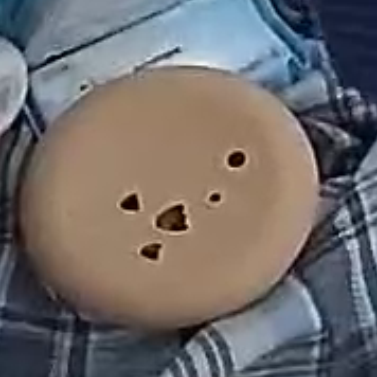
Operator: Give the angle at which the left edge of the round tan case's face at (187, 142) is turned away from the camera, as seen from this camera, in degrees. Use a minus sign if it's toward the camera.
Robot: 3
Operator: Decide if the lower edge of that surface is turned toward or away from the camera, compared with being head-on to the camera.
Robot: toward
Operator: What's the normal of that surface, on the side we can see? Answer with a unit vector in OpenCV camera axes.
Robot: x=-0.05, y=-0.31, z=-0.95
